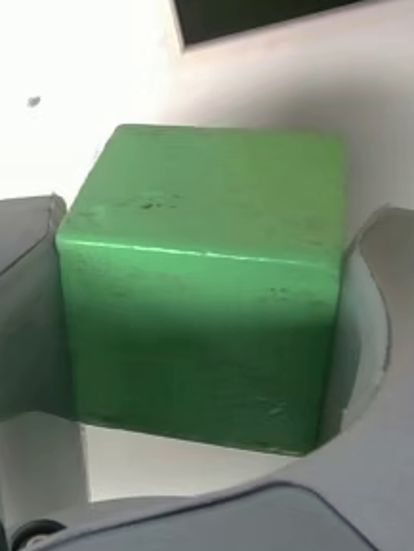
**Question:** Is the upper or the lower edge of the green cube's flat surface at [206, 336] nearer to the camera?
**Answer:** Upper.

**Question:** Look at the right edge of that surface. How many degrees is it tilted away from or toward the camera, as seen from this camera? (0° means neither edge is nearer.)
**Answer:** 10° toward.

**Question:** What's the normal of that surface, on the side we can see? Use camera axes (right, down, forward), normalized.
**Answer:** (-0.14, 0.50, -0.85)

